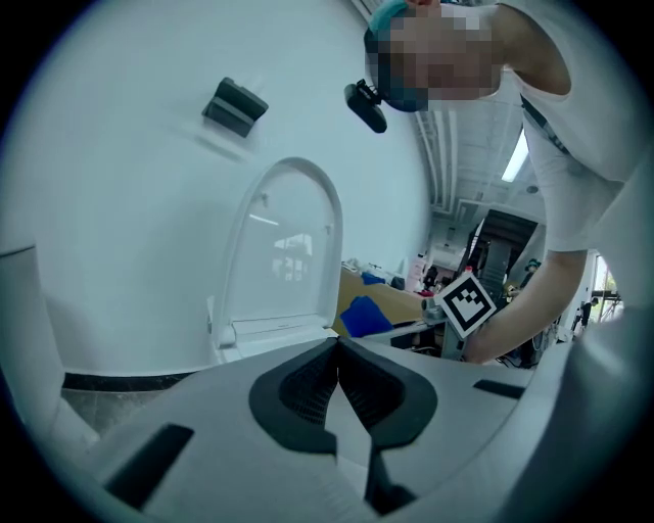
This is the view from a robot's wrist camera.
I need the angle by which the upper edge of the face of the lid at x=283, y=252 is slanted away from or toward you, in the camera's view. Toward by 5°.
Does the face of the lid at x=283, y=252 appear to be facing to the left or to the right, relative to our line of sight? Right.
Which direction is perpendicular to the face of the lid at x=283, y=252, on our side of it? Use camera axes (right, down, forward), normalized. (0.73, 0.11, -0.67)
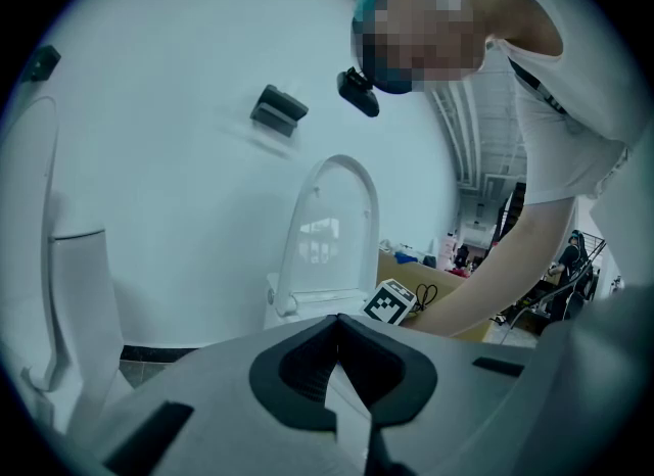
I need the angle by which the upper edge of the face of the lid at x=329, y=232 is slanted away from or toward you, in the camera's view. Toward by 2°.
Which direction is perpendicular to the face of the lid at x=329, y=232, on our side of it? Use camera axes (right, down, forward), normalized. (0.61, 0.06, -0.79)
